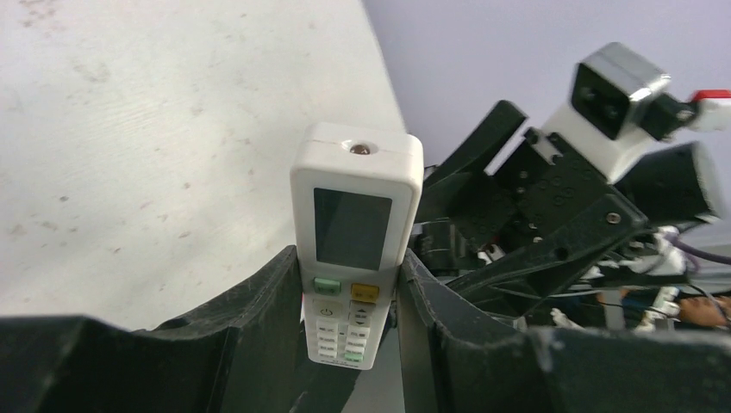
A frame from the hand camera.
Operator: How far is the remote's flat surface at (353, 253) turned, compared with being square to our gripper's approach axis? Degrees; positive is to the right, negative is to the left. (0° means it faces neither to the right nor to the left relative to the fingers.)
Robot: -7
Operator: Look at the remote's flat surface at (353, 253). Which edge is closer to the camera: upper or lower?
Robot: the upper edge
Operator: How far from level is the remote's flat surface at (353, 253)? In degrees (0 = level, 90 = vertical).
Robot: 81°
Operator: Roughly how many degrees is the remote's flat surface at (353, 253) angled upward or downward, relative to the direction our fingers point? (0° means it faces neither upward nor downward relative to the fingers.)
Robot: 4° upward
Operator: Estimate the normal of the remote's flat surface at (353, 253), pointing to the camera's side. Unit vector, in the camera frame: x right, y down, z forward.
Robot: (-0.13, 0.71, -0.69)
